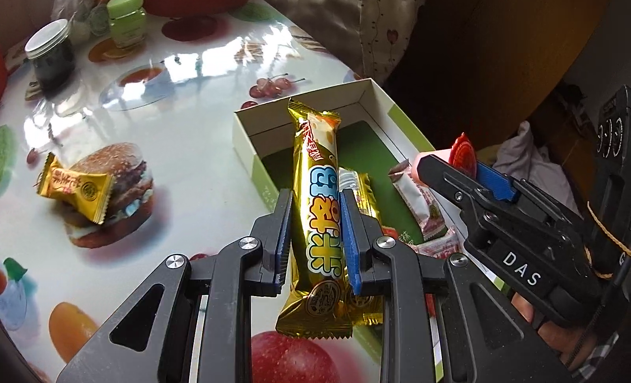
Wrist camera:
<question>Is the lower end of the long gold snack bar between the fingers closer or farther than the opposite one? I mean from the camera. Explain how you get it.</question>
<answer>Ends: lower (314,338); upper (316,99)
Axis, upper to lower (right, down, forward): (-0.01, 0.90, -0.44)
Result: Closer.</answer>
